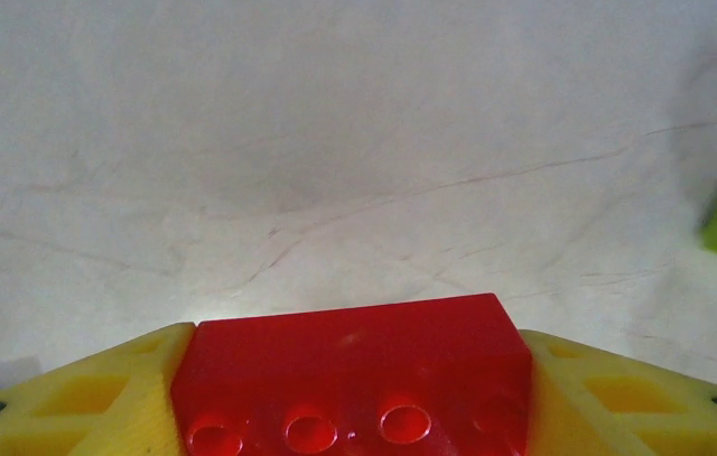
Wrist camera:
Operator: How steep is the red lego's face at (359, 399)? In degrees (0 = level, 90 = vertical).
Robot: 9 degrees
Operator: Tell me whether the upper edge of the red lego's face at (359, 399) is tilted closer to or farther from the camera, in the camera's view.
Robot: closer to the camera
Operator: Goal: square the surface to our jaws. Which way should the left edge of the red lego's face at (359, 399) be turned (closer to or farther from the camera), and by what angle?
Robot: turn it 2 degrees farther from the camera
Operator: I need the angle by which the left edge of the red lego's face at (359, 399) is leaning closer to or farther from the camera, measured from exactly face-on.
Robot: 3 degrees closer to the camera
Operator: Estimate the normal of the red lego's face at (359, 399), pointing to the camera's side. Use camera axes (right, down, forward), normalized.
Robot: [0.04, 0.18, -0.98]
